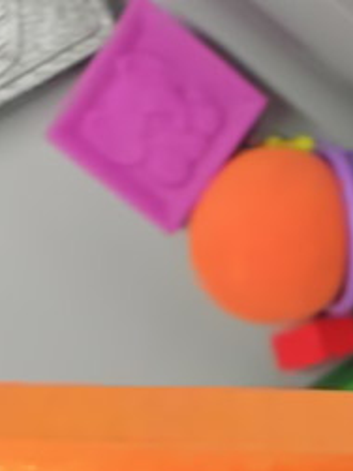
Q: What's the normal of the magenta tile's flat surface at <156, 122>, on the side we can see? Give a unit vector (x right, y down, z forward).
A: (0.06, -0.01, -1.00)
